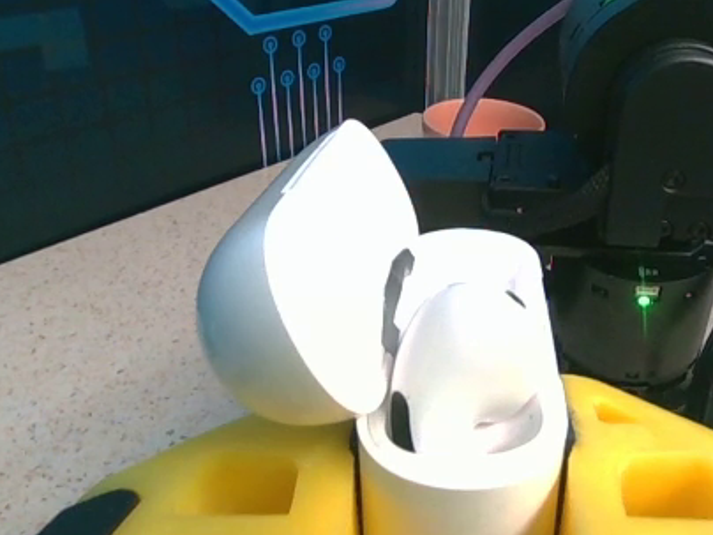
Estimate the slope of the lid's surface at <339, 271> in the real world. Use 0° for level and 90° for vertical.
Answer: 60 degrees
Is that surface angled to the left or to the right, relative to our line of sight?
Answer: Right
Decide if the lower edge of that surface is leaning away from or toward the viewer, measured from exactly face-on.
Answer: Toward
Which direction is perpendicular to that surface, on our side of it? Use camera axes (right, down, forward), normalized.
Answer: x=0.85, y=-0.39, z=-0.37
